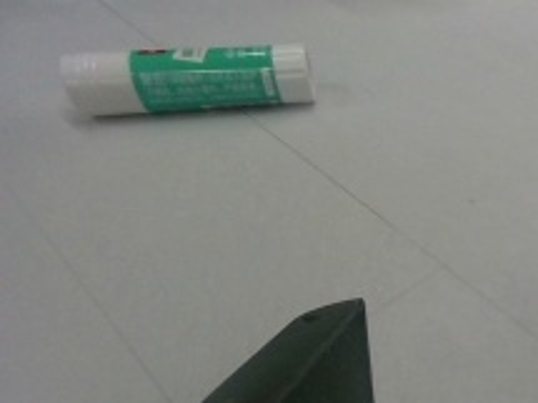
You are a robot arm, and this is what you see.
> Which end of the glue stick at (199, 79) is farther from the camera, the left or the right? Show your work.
Ends: right (310, 75); left (64, 83)
Axis, left to right (right, down, forward): [0.98, -0.13, -0.18]
Result: The left end.
